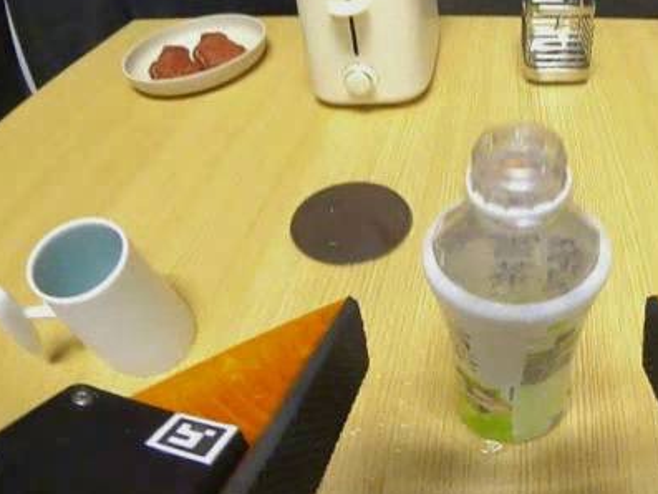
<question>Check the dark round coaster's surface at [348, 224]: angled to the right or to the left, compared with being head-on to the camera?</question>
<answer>Left</answer>
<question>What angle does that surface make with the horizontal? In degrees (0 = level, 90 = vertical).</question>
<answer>1°</answer>
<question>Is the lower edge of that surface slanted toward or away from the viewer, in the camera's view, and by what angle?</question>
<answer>Toward by 43°</answer>
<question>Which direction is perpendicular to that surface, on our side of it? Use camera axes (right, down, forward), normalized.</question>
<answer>(-0.22, -0.64, -0.74)</answer>
